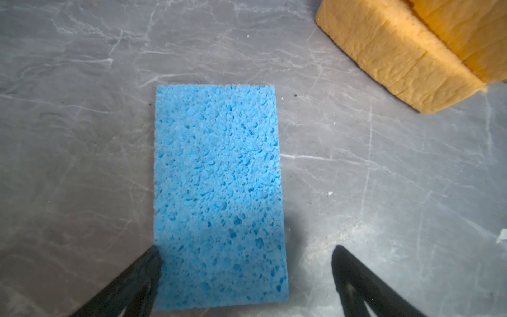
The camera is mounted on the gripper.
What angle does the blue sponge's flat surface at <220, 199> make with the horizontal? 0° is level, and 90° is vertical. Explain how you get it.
Normal (right, down, forward): (0.09, -0.13, -0.99)
Up: (0.09, -0.12, -0.99)
Result: 1 deg.
